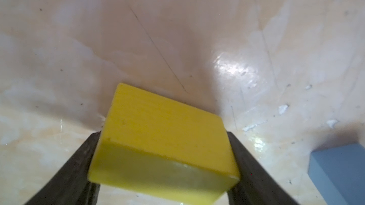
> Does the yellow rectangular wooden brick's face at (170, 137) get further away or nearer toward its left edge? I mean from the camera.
Nearer
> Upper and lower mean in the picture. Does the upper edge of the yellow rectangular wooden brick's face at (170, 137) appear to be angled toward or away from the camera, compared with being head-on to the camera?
Away
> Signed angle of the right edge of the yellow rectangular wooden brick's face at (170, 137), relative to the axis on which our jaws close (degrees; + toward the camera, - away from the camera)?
-22
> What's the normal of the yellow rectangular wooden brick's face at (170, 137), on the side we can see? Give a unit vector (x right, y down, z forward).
[0.45, -0.56, -0.69]
